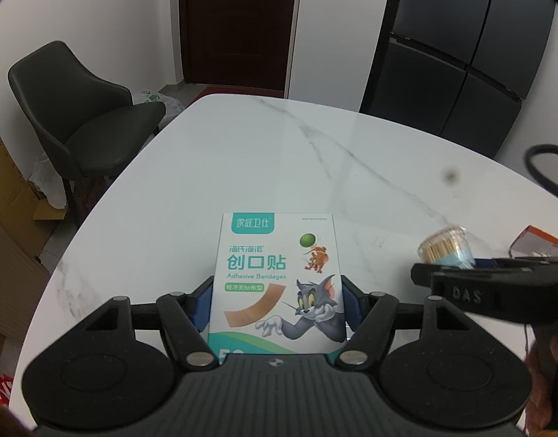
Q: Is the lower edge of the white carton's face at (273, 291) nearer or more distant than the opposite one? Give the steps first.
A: Normal (right, down, forward): (0.02, -0.59, -0.81)
Result: nearer
